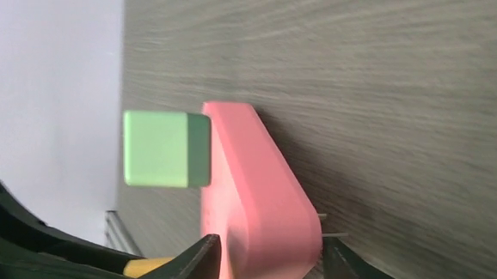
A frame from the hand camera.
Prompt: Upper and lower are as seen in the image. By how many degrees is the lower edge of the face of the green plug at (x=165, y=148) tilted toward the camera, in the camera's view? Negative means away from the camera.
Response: 7

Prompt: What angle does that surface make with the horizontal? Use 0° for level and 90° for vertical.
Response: 55°

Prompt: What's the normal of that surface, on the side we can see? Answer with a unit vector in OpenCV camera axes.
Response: (-0.05, -0.14, -0.99)

